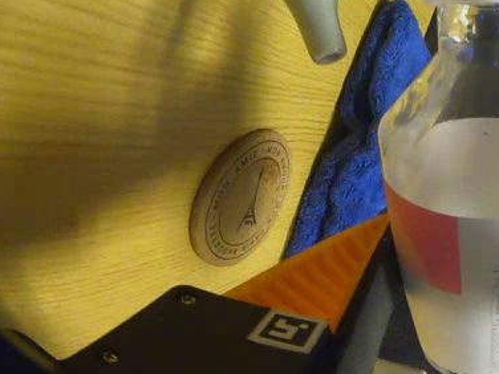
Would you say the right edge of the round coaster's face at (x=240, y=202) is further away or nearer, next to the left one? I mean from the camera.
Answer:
Further away.
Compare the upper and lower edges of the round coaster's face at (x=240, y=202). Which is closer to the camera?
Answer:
Upper.
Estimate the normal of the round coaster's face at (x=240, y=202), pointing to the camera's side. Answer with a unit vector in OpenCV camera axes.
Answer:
(0.78, 0.35, -0.52)
